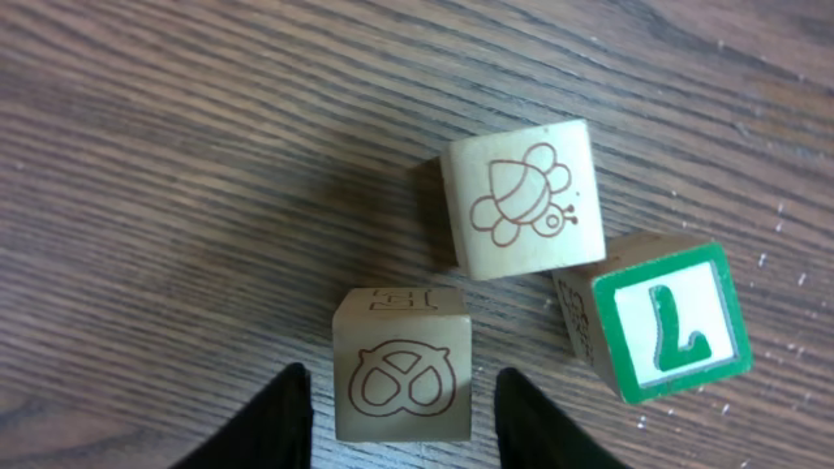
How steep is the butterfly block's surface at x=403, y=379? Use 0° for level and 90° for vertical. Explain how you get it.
Normal (right, down, forward): x=-0.02, y=-0.03, z=-1.00
Up: x=0.00, y=0.08, z=-1.00
Result: 6 deg

